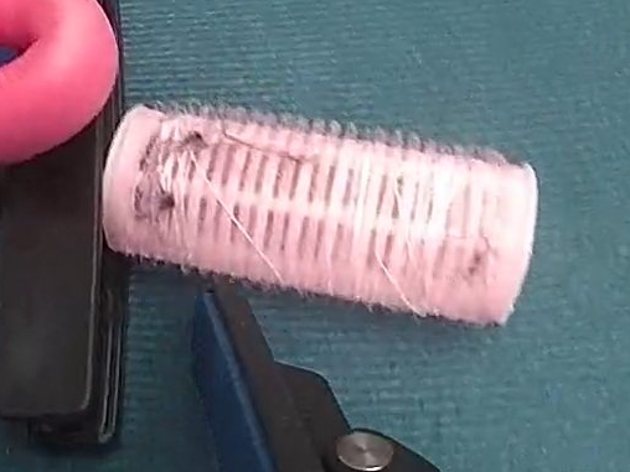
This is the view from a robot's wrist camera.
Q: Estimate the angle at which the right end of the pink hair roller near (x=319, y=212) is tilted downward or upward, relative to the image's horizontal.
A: 10 degrees down.
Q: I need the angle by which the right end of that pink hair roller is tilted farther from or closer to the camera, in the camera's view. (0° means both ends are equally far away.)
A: 4 degrees closer.
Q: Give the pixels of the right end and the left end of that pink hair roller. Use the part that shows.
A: (x=532, y=250) and (x=104, y=171)
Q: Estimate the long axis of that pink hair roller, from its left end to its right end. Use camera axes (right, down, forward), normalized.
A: x=0.98, y=0.19, z=-0.06
